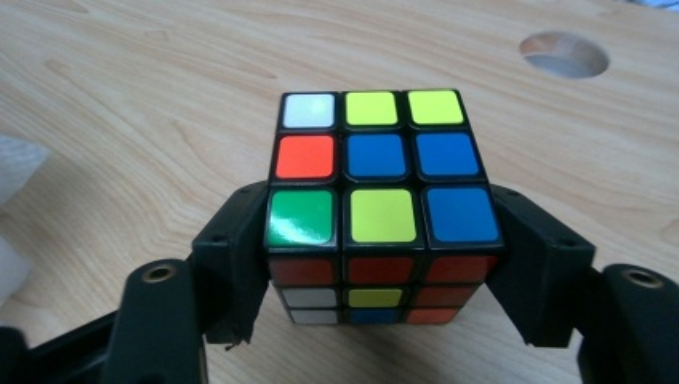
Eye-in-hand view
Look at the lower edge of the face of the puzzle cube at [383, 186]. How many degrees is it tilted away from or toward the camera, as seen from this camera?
Toward the camera by 36 deg.
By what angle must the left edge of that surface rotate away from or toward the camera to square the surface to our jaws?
Turn it toward the camera by 2 deg.
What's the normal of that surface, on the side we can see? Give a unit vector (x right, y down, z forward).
(-0.02, -0.58, -0.82)
